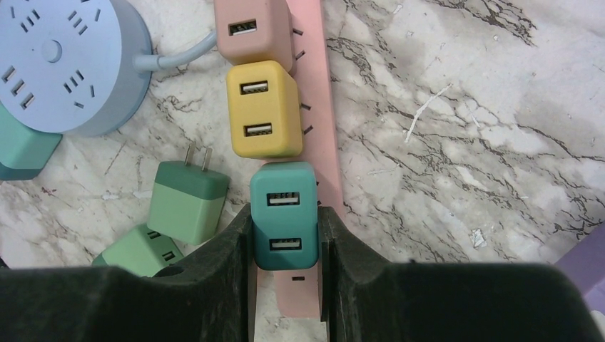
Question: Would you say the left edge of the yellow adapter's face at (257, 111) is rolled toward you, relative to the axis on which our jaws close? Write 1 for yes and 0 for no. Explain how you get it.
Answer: Normal (right, down, forward): x=-0.17, y=0.05, z=-0.98
Line between the fingertips: x=1.00, y=-0.01, z=0.00
Result: 0

